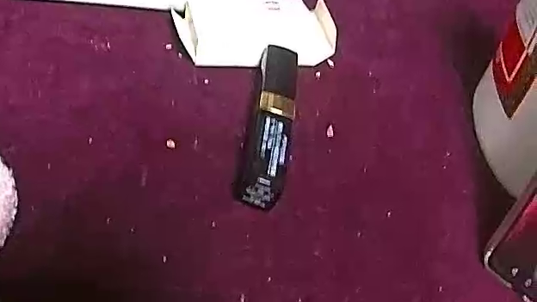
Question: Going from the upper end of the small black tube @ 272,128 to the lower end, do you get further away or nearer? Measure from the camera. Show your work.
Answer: Ends: lower 255,208; upper 281,46
Axis, upper to lower (right, down, forward): [-0.15, 0.78, -0.61]
Result: Nearer

